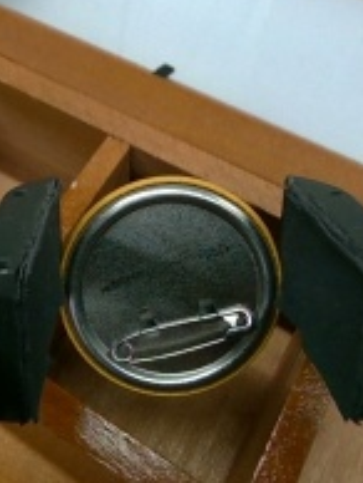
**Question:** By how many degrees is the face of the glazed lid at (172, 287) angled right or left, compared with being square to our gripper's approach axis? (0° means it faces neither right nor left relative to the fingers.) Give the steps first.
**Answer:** Normal (right, down, forward): x=0.05, y=0.01, z=-1.00
Fingers: x=-0.10, y=-0.39, z=0.91
Result: 4° left

